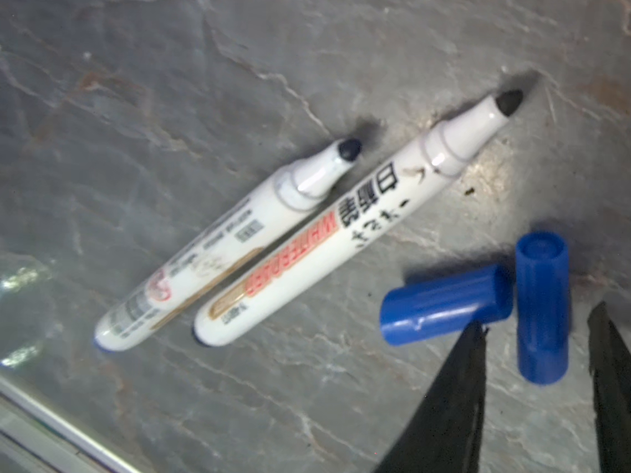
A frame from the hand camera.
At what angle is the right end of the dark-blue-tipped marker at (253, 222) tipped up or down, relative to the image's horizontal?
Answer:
39° up
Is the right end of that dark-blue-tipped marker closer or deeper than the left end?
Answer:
closer
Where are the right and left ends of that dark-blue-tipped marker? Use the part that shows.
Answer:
(358, 137) and (98, 347)
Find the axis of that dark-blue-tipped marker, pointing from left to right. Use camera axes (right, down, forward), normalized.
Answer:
x=0.54, y=-0.40, z=-0.74
